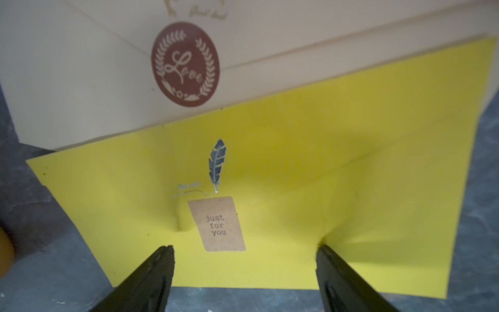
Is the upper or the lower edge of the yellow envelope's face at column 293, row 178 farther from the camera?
lower
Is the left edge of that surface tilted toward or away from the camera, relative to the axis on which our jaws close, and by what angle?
10 deg away
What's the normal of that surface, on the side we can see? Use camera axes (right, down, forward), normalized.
(-0.16, 0.36, -0.92)
